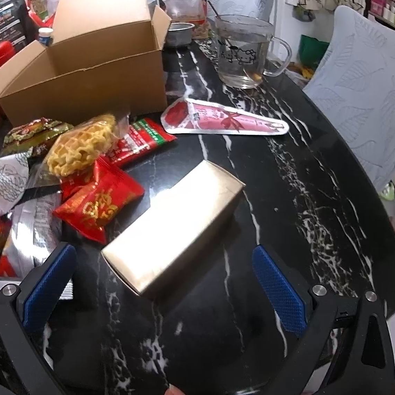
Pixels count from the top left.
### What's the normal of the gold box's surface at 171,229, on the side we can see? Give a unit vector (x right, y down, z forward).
[0.05, -0.51, -0.86]

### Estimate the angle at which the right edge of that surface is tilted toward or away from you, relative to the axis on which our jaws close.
Toward me by 5 degrees

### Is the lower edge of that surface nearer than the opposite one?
Yes

